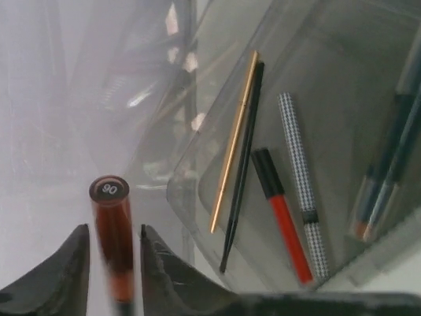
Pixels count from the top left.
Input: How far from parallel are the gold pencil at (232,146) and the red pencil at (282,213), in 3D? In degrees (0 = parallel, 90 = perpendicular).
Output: 38 degrees
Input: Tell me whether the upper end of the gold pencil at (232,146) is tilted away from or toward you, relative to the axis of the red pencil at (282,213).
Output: toward
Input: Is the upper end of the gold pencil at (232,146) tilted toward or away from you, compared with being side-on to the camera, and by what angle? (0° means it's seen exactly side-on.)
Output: toward by 7 degrees
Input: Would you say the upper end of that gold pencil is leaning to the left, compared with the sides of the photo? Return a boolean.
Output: false
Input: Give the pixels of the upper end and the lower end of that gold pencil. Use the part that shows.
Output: (256,50) and (209,232)
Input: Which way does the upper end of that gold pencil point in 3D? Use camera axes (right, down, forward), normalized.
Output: (0.22, -0.96, -0.15)
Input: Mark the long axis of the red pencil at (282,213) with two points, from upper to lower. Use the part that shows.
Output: (258,149) and (307,283)
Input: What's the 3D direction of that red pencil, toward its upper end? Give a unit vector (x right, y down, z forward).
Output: (-0.31, -0.92, 0.23)
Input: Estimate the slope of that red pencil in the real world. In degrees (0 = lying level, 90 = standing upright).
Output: 5 degrees
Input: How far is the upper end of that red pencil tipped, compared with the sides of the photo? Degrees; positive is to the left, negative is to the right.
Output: 20
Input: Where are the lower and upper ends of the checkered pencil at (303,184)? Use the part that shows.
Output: (323,279) and (283,93)
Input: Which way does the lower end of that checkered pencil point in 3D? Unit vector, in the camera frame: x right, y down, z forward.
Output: (0.18, 0.97, -0.19)
